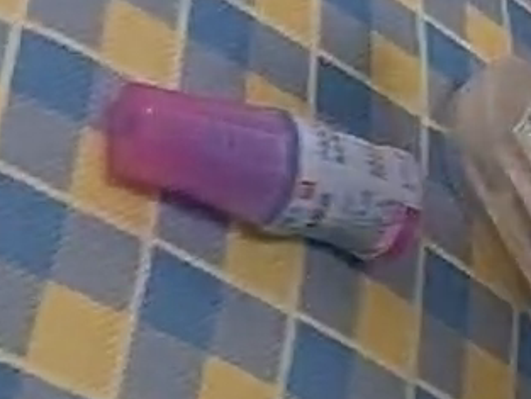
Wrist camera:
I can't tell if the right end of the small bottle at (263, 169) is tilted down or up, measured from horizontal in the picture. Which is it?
Down
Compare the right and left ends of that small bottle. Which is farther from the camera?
Right
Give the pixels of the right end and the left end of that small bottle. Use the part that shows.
(419, 214) and (102, 130)
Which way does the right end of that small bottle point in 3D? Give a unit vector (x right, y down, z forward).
[0.89, 0.19, 0.41]
